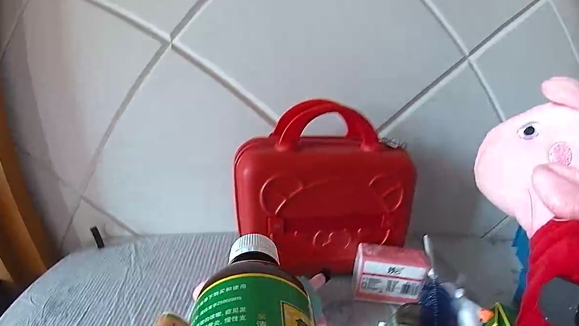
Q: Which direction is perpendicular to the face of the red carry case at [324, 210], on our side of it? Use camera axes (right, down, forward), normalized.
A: x=0.11, y=0.25, z=-0.96
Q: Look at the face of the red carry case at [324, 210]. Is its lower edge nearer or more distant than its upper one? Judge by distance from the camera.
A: More distant.
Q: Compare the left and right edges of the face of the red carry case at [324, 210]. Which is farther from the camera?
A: Right.
